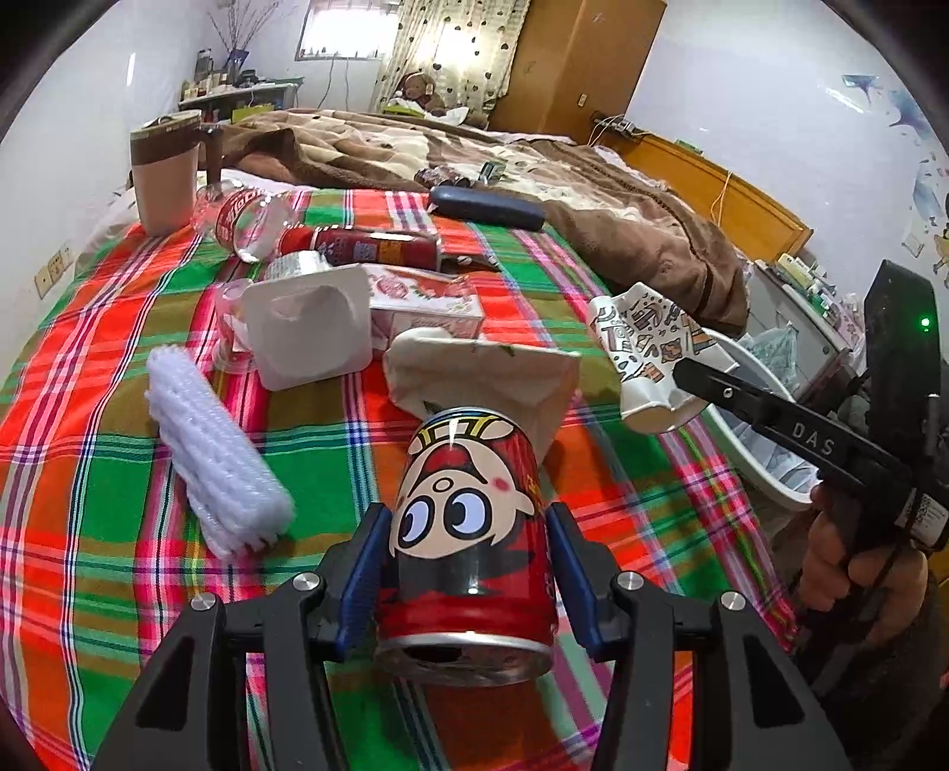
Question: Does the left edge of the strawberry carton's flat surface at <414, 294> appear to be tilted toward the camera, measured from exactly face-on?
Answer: Yes.

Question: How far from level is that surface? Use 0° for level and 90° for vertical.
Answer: 6 degrees.

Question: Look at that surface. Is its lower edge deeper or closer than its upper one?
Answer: Closer.

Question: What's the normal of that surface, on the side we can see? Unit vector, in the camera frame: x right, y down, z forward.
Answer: x=0.34, y=-0.70, z=-0.63

